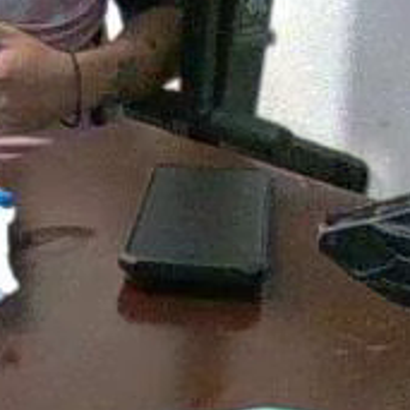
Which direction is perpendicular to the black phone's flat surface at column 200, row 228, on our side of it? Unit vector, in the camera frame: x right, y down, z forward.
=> (0.06, -0.93, -0.36)
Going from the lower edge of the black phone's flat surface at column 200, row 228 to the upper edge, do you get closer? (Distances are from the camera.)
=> no
